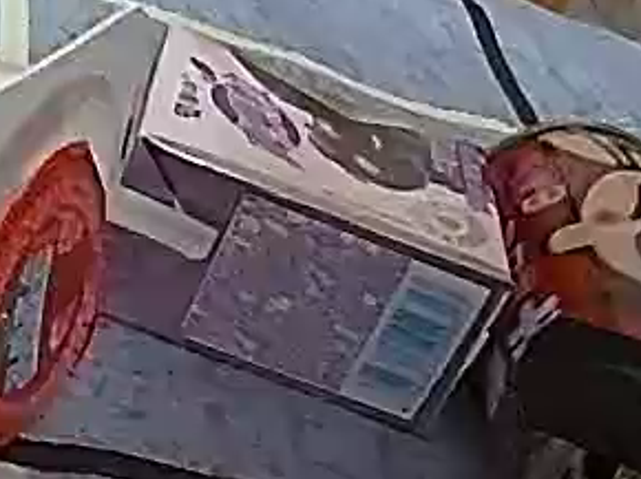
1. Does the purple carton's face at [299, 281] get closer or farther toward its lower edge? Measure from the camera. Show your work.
Normal (right, down, forward): x=-0.01, y=0.48, z=-0.88
Result: farther
